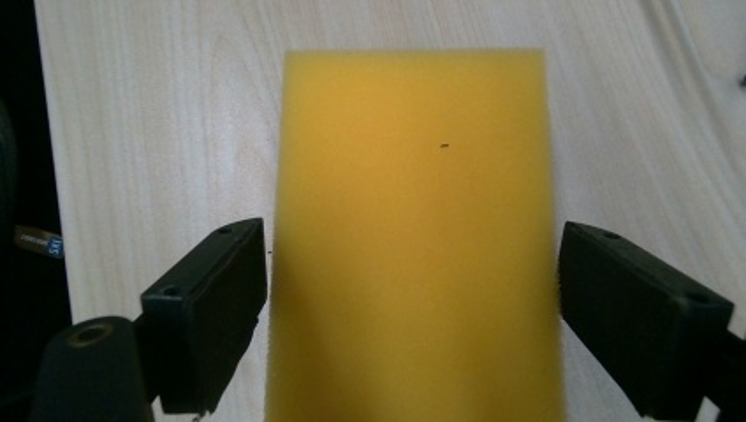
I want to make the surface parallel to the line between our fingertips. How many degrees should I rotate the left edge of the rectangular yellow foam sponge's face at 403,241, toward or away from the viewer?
Turn it 3 degrees toward the viewer
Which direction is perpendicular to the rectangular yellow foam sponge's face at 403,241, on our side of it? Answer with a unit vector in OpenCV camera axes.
[-0.04, -0.12, -0.99]
